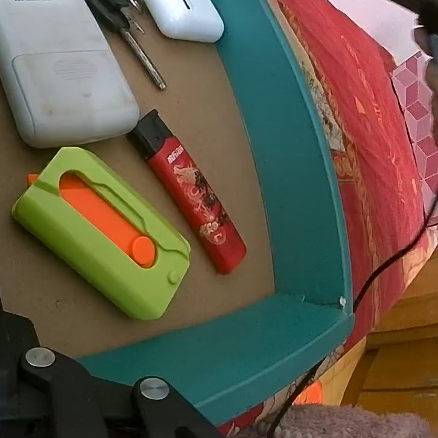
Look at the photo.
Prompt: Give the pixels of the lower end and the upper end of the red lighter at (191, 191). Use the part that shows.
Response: (236, 268) and (140, 118)

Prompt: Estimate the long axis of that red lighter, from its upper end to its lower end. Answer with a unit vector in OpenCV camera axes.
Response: [0.53, 0.81, 0.27]

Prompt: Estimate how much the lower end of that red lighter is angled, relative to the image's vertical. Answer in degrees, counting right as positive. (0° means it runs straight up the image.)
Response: 33

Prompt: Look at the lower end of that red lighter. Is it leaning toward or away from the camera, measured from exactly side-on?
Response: Away.

